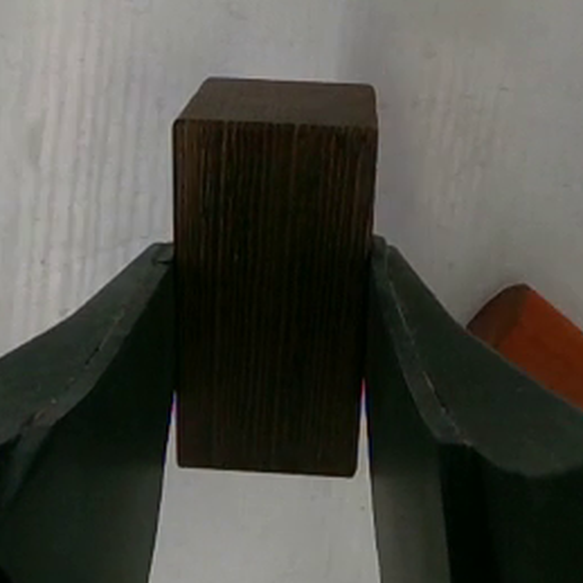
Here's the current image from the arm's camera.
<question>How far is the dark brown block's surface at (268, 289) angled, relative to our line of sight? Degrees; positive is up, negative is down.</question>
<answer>-23</answer>
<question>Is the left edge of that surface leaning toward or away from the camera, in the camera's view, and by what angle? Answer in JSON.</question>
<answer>{"direction": "away", "degrees": 6}</answer>
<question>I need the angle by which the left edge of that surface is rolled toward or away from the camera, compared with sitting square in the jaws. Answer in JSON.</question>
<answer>{"direction": "away", "degrees": 3}</answer>
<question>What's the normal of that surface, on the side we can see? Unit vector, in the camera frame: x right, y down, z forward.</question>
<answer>(-0.08, 0.39, -0.92)</answer>
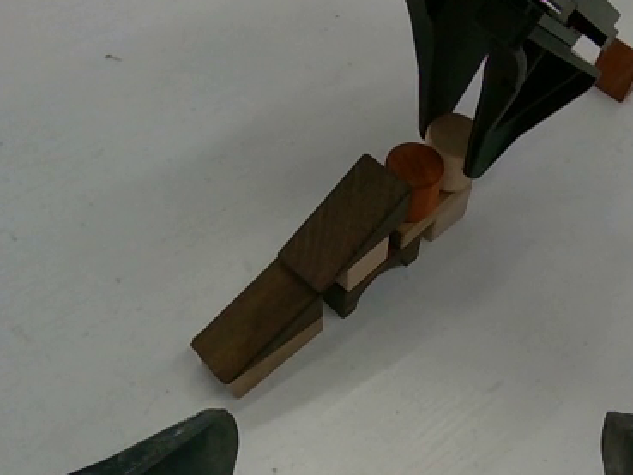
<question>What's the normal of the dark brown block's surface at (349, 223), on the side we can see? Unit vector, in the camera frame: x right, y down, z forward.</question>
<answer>(-0.30, -0.27, -0.91)</answer>
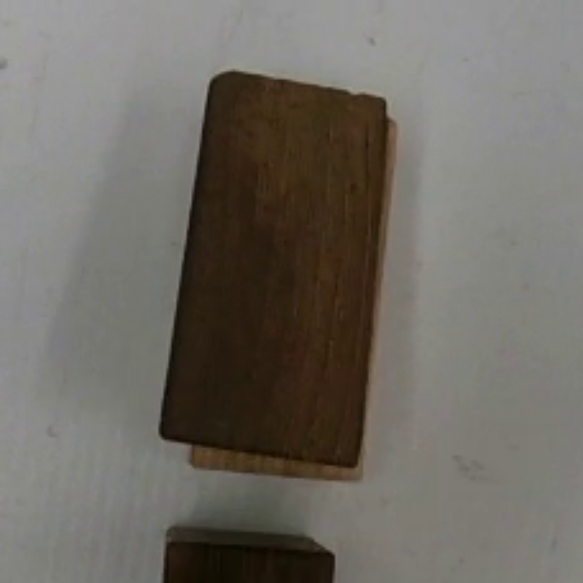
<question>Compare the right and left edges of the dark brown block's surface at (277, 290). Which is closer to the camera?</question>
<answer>Left.</answer>
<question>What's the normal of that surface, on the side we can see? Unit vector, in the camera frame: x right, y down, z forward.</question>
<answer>(0.17, -0.50, -0.85)</answer>
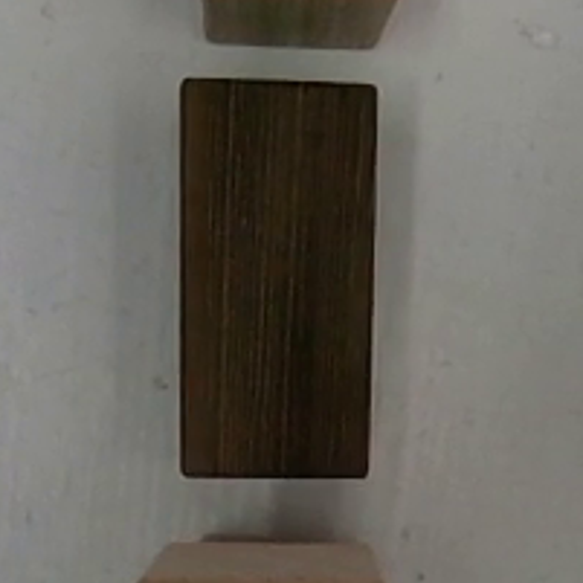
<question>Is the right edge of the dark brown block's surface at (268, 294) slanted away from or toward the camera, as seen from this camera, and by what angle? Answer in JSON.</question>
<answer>{"direction": "away", "degrees": 1}</answer>
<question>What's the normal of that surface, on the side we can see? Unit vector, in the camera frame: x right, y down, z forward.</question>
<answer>(0.04, -0.07, -1.00)</answer>
